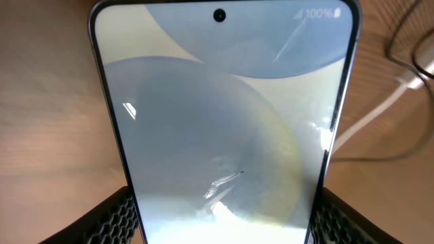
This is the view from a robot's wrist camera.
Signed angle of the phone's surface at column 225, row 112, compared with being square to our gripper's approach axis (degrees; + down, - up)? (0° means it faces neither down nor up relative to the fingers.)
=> -2
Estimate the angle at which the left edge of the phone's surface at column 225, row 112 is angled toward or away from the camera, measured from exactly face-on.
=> 1° away from the camera.
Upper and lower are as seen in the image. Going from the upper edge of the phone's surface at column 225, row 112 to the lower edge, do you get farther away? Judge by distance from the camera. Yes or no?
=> Yes.
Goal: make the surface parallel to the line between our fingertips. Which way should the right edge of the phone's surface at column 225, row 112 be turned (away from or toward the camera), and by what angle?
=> Turn it 3° away from the camera.
